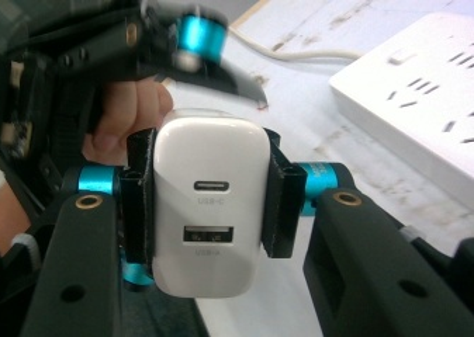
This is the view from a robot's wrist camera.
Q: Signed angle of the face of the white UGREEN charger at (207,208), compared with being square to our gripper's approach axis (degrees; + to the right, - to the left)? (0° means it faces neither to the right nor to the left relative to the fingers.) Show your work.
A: Normal (right, down, forward): (0.18, 0.20, -0.96)
Fingers: (-0.19, -0.31, 0.93)
Result: -1
